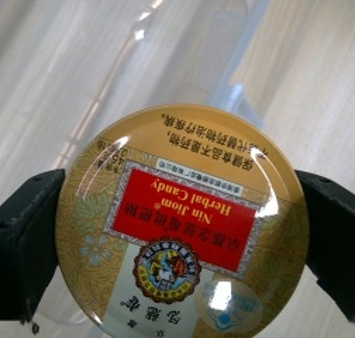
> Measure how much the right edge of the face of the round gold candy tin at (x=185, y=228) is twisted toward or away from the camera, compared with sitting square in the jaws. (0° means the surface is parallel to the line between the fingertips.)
Toward by 1°
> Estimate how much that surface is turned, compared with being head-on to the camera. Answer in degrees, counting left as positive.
-5
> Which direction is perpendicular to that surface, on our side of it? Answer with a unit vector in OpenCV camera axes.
[0.07, -0.03, -1.00]
